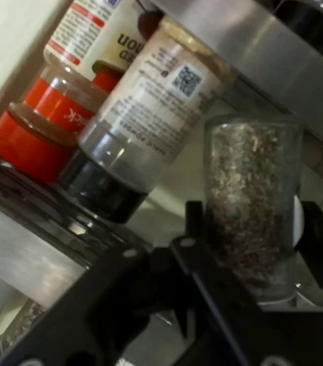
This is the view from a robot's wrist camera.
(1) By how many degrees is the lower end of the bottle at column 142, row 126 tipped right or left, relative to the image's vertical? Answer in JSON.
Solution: {"direction": "left", "degrees": 33}
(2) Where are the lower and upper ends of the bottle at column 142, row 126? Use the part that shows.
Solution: column 87, row 209 and column 199, row 39
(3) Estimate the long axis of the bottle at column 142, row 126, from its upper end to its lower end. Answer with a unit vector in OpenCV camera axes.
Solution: [-0.56, 0.81, 0.17]
